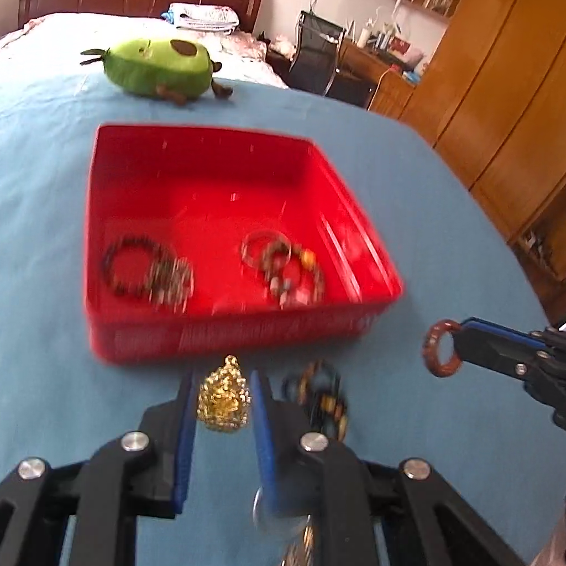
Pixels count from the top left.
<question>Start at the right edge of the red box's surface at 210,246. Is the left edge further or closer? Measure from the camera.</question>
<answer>Closer.</answer>
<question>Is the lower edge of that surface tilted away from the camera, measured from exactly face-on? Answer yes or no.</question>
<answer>No.</answer>
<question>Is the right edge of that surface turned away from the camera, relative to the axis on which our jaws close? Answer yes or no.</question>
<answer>Yes.</answer>
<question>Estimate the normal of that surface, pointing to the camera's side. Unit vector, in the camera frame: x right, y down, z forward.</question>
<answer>x=0.36, y=-0.58, z=-0.73</answer>
